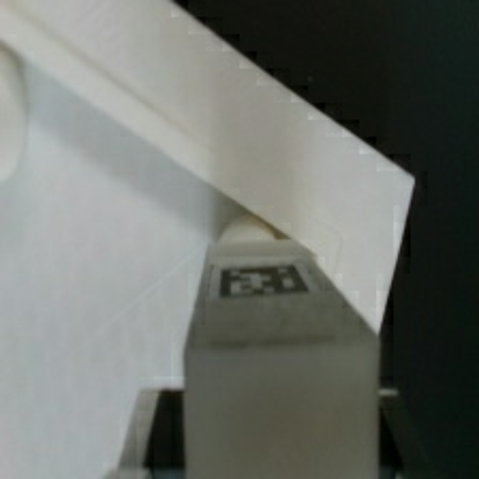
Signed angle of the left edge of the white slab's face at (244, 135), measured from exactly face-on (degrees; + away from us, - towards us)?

-3

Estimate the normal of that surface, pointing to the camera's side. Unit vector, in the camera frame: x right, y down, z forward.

(0.03, 0.17, -0.99)

